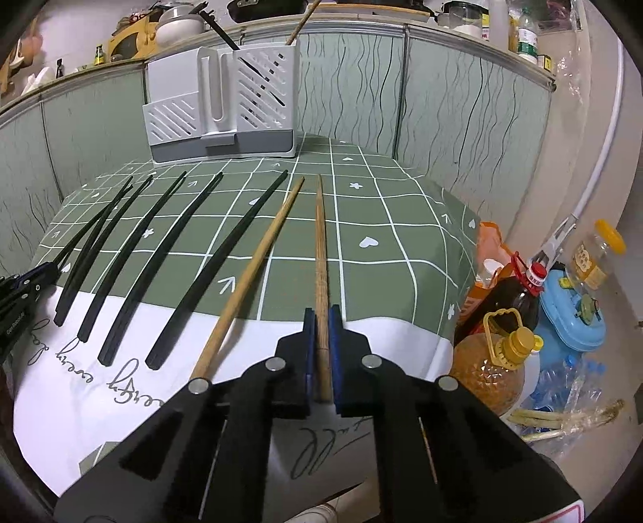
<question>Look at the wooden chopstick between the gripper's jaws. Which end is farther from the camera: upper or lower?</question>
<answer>upper</answer>
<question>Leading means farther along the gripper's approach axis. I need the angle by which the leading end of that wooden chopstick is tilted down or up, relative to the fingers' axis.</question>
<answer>up by 24°</answer>
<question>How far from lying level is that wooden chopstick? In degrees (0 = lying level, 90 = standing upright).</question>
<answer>2°</answer>
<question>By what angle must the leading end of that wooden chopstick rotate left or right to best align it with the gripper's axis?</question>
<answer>0°</answer>
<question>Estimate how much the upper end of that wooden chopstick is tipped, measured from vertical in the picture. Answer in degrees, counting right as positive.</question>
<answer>-1</answer>
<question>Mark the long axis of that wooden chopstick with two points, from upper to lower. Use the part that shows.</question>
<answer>(319, 174) and (323, 402)</answer>
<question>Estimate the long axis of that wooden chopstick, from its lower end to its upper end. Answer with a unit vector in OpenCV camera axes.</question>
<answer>(-0.01, -0.64, 0.77)</answer>
